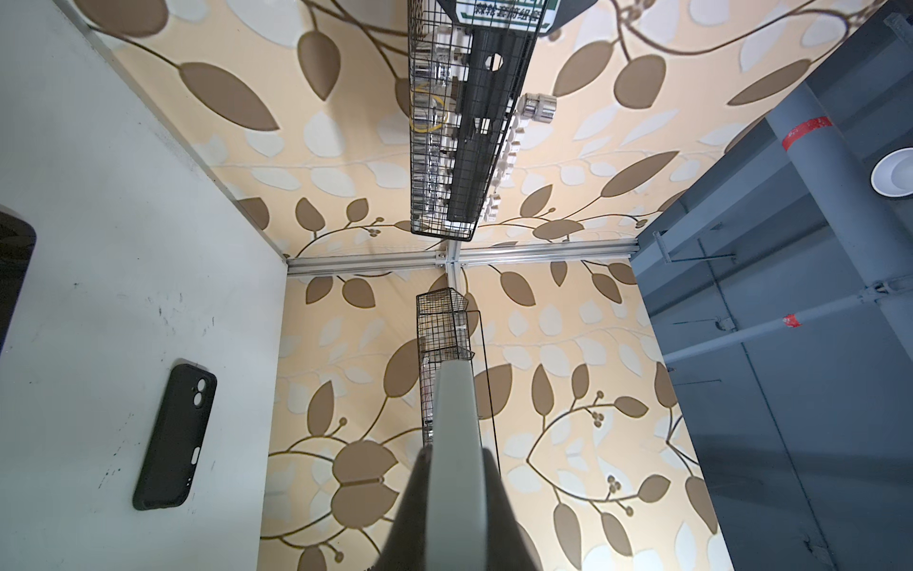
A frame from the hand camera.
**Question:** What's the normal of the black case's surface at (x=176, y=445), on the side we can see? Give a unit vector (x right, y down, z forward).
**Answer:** x=0.99, y=-0.07, z=0.10

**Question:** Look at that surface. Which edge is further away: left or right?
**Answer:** Right

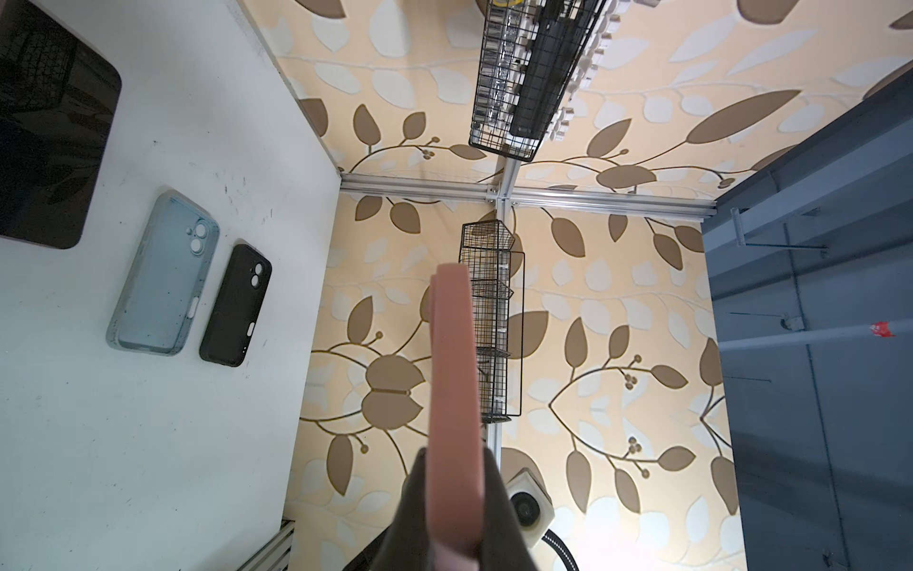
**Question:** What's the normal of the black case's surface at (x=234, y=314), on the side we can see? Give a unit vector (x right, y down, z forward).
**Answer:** x=1.00, y=0.07, z=-0.02

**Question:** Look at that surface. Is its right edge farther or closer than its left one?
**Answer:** Farther

